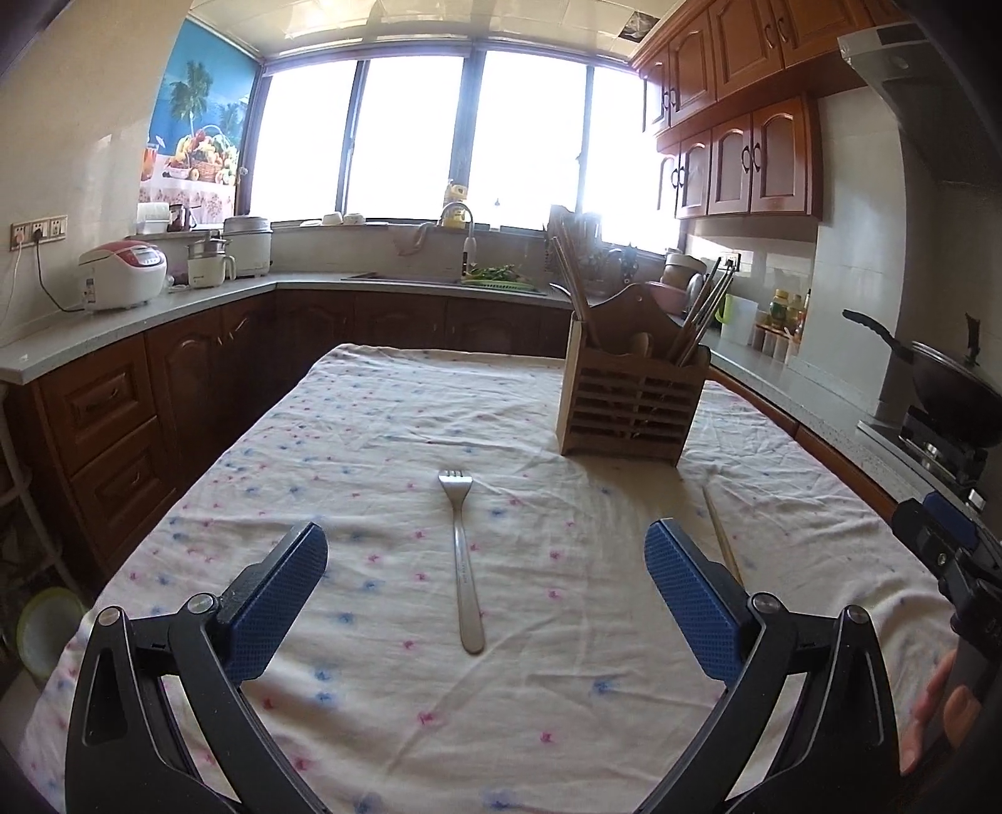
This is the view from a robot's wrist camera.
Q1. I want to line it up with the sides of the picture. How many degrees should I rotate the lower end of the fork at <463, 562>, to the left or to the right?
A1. Turn it to the left by 7 deg.

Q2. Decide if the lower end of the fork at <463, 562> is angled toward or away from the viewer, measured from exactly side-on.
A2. Toward the viewer.

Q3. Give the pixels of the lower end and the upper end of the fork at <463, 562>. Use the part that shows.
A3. <474, 654> and <452, 469>

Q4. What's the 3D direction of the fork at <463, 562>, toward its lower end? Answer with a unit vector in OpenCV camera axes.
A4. x=0.16, y=0.44, z=-0.88

